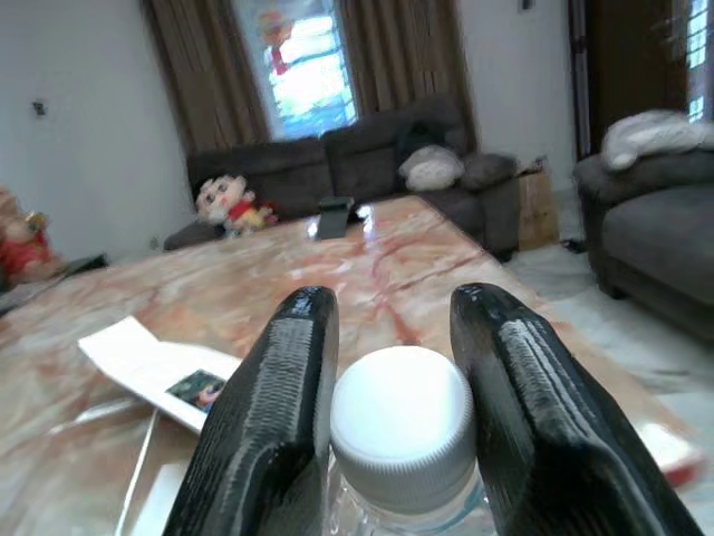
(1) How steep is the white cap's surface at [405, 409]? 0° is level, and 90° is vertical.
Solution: 17°.
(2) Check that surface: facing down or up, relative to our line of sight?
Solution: Up.
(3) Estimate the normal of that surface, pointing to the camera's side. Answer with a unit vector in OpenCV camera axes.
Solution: x=-0.18, y=-0.79, z=-0.59
